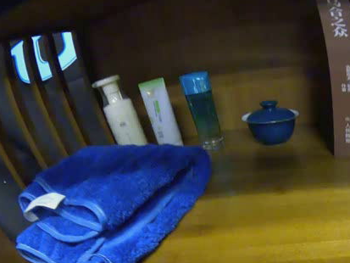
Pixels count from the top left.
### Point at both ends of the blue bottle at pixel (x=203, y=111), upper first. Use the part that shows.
(x=192, y=72) and (x=214, y=151)

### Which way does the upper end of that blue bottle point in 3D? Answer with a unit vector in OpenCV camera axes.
[-0.30, -0.91, -0.30]

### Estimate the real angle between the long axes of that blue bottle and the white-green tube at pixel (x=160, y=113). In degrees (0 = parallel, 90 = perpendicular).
10 degrees

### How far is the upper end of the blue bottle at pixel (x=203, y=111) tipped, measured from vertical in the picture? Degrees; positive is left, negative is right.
16

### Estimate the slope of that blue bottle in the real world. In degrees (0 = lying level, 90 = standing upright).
88 degrees

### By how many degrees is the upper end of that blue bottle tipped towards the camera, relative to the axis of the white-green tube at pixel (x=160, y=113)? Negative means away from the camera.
10

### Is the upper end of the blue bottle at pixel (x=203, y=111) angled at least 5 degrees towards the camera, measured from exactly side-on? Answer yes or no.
Yes

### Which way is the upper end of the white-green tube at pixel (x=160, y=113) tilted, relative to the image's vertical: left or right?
Left

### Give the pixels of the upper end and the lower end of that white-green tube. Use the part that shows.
(x=150, y=80) and (x=172, y=147)

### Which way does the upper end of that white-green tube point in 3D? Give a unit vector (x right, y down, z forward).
[-0.28, -0.95, -0.12]

